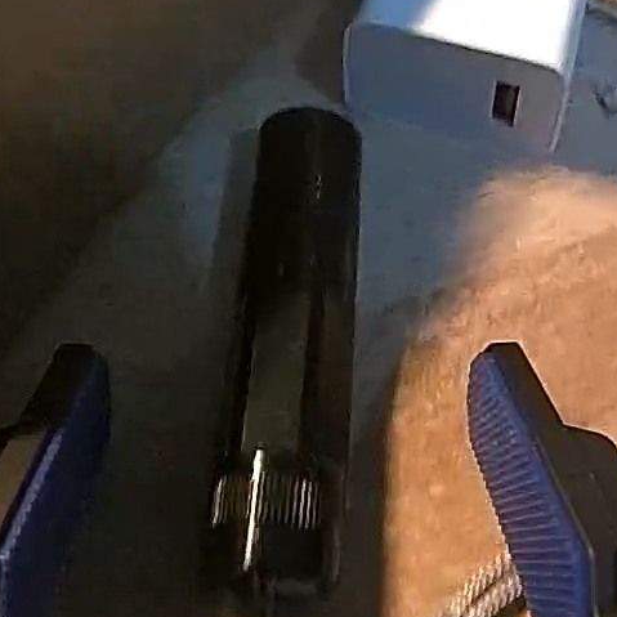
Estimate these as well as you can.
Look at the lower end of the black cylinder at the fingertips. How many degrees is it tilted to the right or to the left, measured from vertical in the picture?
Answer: 5° left
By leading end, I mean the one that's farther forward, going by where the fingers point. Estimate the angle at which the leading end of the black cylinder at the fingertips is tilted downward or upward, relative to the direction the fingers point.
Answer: 33° up
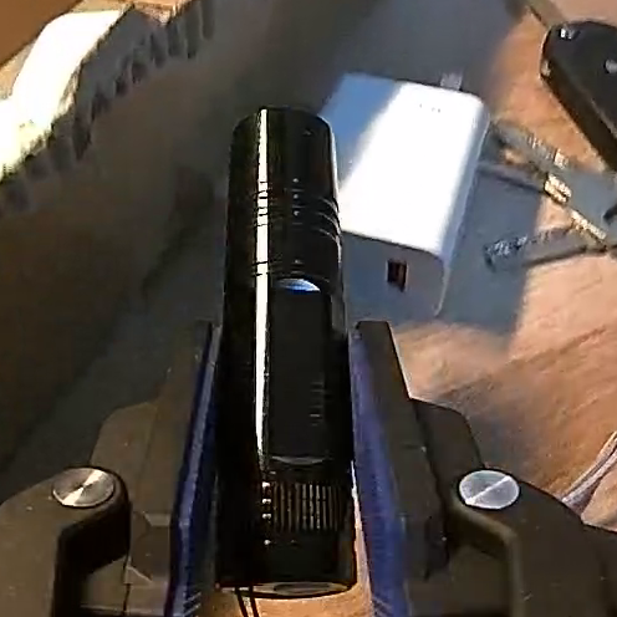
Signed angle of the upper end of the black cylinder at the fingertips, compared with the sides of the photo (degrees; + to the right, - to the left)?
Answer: 0
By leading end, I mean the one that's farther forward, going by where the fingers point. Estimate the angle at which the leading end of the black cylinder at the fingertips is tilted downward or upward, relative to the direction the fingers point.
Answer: 37° up
